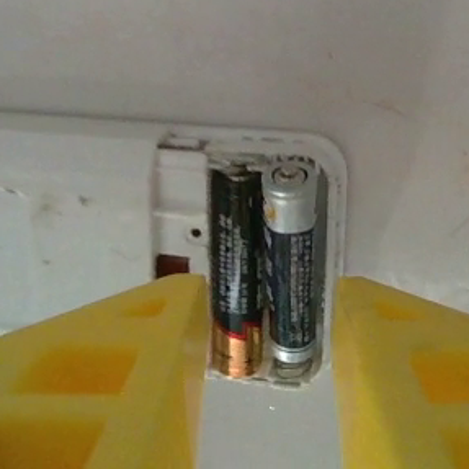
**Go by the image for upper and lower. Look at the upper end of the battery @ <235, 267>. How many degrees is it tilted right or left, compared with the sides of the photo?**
Left by 2 degrees

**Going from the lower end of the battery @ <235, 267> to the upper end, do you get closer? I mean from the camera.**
Yep

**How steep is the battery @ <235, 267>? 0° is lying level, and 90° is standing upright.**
1 degree

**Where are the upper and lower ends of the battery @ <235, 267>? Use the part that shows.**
<231, 165> and <240, 377>

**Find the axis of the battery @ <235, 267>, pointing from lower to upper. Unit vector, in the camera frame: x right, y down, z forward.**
[-0.04, -0.92, -0.40]

